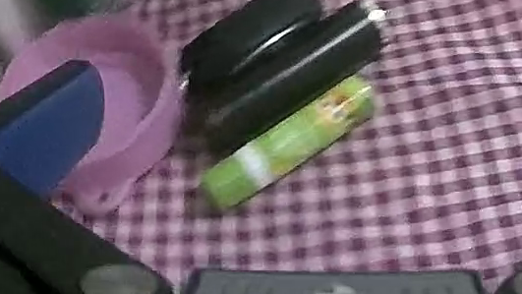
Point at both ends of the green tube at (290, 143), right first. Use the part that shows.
(372, 88) and (207, 196)

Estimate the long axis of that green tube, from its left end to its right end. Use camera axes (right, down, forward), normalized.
x=0.82, y=-0.54, z=0.21

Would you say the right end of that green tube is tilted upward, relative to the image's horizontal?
Yes.

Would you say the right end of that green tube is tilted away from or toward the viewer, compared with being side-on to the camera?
Away.

